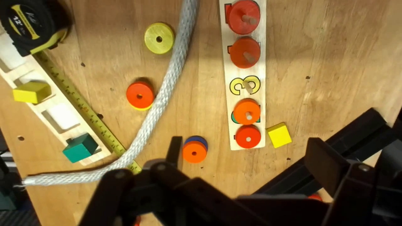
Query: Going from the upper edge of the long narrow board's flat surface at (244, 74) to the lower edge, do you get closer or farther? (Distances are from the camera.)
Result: farther
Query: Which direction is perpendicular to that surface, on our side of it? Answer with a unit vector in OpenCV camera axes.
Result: (0.01, 0.45, -0.89)
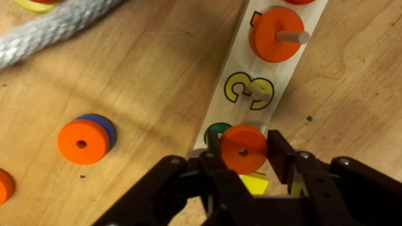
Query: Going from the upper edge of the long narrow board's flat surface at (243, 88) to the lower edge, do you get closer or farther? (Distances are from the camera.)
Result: farther
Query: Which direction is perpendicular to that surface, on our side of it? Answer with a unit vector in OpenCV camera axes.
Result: (0.11, 0.36, -0.93)
